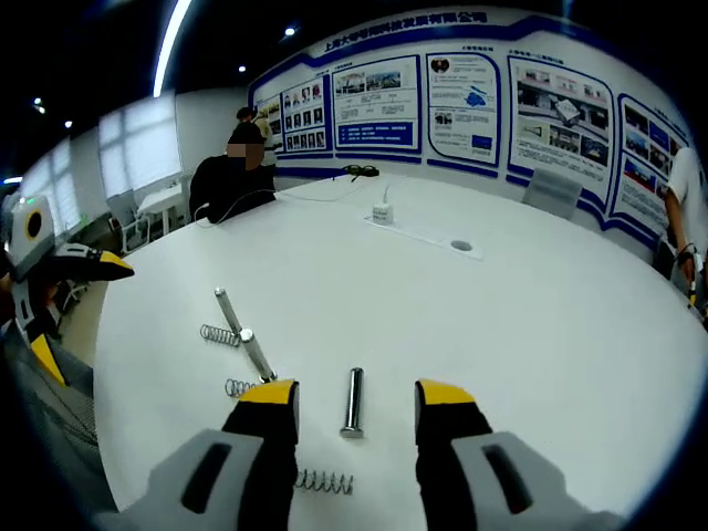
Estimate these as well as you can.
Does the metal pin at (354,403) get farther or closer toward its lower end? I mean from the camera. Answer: closer
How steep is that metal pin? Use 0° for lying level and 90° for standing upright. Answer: 6 deg
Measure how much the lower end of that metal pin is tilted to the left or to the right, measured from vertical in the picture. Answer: 5 deg to the left
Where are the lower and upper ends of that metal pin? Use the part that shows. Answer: (350,437) and (357,367)
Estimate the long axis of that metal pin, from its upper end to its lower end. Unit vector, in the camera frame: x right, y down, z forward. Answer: (-0.07, 0.42, -0.90)
